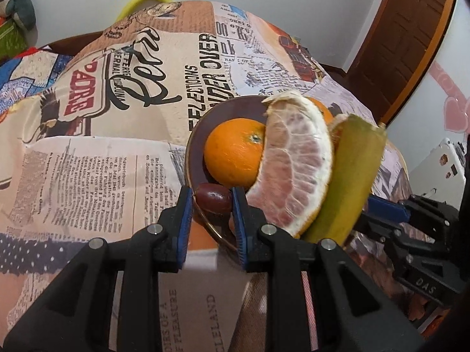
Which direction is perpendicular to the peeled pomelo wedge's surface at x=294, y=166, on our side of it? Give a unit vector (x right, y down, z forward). x=-0.40, y=-0.08, z=-0.91
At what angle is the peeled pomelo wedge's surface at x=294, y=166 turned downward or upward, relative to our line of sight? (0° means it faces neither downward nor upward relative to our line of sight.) Upward by 7 degrees.
